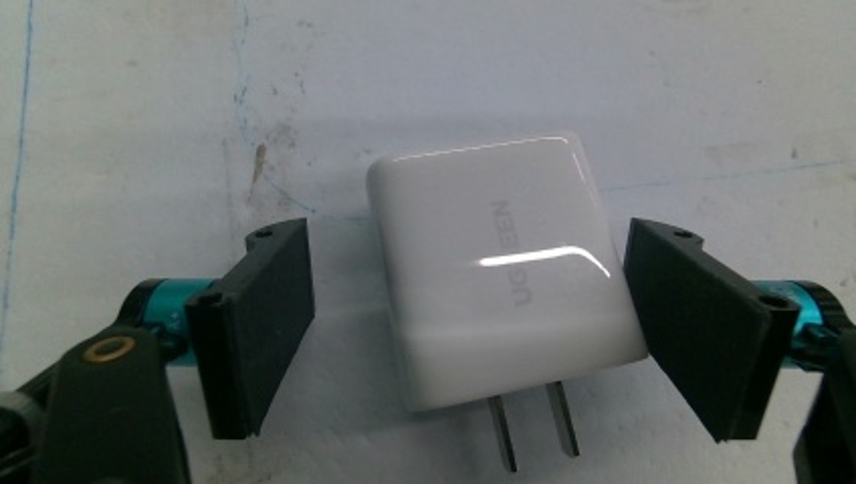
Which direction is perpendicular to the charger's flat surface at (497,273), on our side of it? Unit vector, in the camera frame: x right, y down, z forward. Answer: x=0.06, y=-0.27, z=-0.96
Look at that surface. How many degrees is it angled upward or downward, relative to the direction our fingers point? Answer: 33° up
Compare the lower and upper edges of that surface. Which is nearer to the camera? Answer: lower
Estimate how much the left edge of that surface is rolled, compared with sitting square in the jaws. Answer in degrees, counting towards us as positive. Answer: 3
